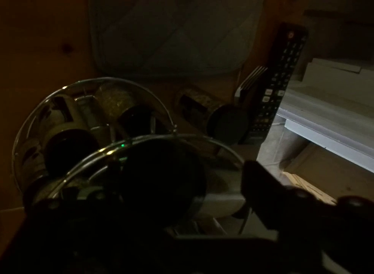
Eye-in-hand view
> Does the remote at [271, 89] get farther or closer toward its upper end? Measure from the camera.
Closer
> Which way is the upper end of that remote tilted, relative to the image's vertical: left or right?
Right
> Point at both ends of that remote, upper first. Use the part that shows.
[294, 24] and [250, 147]
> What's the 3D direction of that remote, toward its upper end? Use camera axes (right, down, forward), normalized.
(0.22, -0.90, -0.38)
